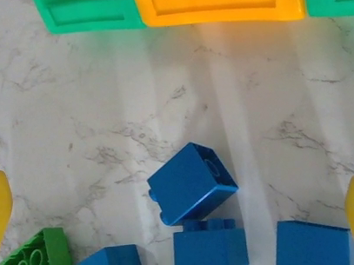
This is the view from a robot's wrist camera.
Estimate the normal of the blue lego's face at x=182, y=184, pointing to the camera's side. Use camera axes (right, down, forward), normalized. x=-0.52, y=-0.18, z=-0.84
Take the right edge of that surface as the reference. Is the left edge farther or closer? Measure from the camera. Farther.
